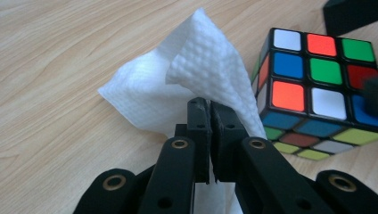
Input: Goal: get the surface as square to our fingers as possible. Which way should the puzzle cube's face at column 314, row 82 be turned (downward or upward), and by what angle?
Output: Turn it down by 44 degrees
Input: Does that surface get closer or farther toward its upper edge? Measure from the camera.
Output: Farther
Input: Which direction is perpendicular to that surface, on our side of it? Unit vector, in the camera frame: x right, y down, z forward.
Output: [-0.05, -0.44, -0.90]
